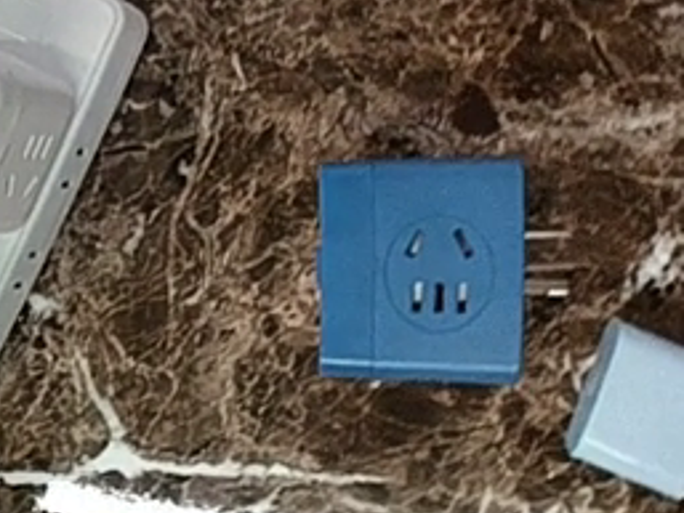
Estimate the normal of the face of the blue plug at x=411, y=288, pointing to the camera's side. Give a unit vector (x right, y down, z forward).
(-0.12, 0.05, -0.99)
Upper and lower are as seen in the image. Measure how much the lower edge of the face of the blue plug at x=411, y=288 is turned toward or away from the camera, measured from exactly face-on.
5 degrees away from the camera
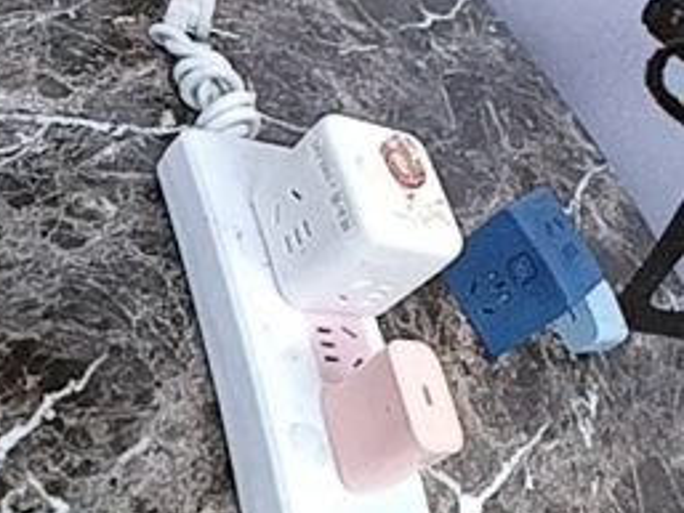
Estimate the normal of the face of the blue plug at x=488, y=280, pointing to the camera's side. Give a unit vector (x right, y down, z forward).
(-0.56, 0.26, -0.78)
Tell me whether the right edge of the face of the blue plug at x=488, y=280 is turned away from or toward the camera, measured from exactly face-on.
toward the camera
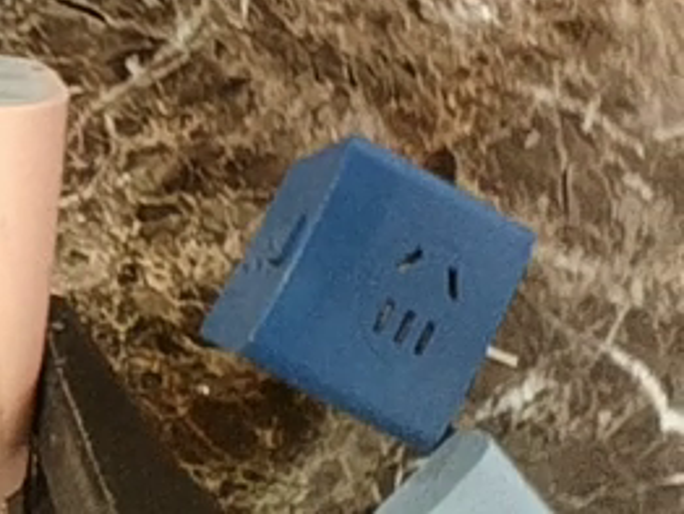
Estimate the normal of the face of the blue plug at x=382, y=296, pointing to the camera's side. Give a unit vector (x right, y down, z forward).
(0.33, -0.02, -0.94)
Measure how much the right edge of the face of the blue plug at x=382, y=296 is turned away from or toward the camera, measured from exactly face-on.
22 degrees away from the camera
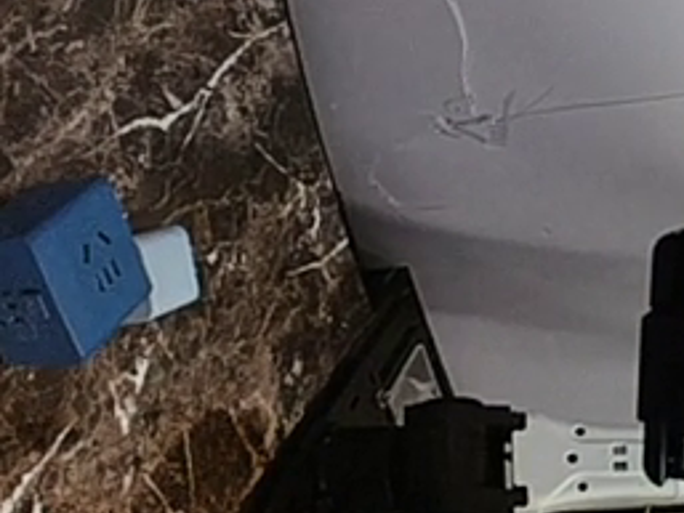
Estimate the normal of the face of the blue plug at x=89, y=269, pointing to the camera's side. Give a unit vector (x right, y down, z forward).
(0.86, -0.10, -0.50)
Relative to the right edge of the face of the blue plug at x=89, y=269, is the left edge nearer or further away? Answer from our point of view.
nearer
